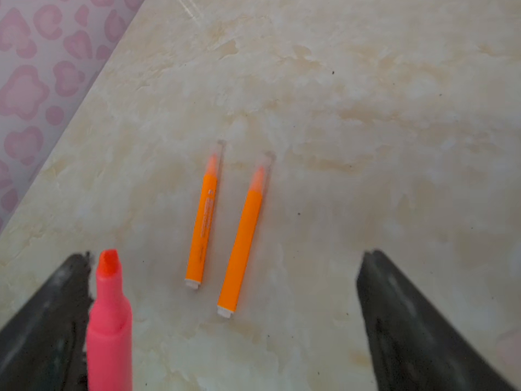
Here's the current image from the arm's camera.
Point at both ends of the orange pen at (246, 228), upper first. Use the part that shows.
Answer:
(267, 151) and (223, 316)
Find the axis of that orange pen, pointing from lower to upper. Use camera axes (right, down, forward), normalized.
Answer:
[0.28, -0.92, 0.28]
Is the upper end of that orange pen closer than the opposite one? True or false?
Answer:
False
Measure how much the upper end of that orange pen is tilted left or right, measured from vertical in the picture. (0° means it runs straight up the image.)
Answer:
Right by 15°
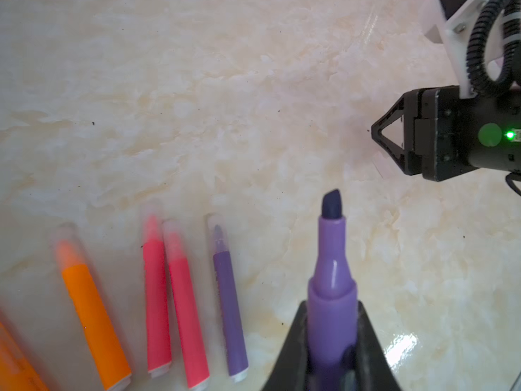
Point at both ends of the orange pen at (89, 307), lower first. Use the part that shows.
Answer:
(122, 390) and (57, 227)
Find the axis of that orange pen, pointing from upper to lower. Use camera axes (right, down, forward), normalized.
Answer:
[0.53, 0.76, -0.37]
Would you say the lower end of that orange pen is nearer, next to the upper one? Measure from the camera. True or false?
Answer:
True
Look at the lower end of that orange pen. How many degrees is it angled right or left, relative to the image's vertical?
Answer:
Right by 22°
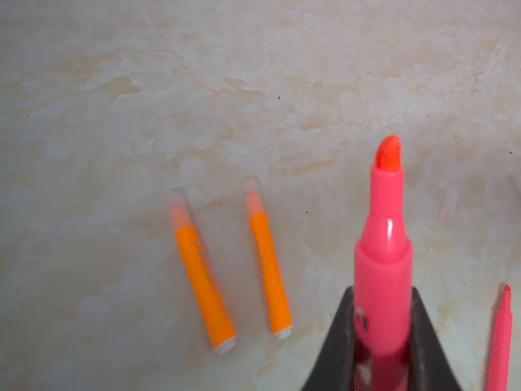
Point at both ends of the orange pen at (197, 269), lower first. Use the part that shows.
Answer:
(226, 352) and (170, 190)
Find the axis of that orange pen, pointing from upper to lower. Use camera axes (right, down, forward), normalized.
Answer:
[0.40, 0.81, -0.43]
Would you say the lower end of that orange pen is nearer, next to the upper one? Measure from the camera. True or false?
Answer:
True
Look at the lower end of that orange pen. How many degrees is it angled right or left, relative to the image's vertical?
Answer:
Right by 19°
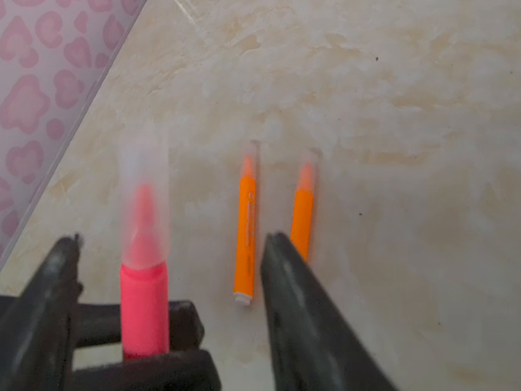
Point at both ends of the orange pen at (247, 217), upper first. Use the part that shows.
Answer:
(250, 140) and (243, 305)
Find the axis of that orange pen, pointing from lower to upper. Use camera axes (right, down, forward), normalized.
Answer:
[0.06, -0.90, 0.44]
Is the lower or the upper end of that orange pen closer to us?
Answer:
The lower end
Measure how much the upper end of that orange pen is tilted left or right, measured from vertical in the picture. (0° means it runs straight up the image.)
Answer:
Right by 2°
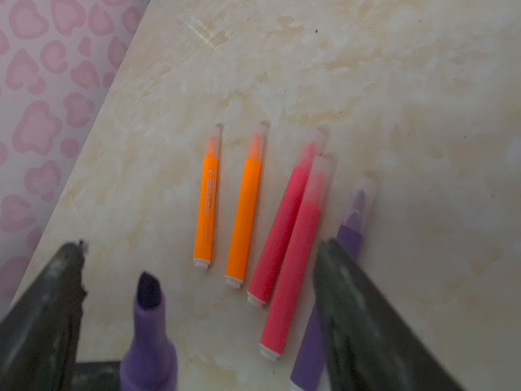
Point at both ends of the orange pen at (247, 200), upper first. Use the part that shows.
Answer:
(260, 122) and (232, 287)
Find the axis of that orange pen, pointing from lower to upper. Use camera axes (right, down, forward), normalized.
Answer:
[0.19, -0.92, 0.34]
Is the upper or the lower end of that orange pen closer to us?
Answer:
The lower end
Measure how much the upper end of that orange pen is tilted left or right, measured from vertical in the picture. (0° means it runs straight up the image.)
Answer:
Right by 10°
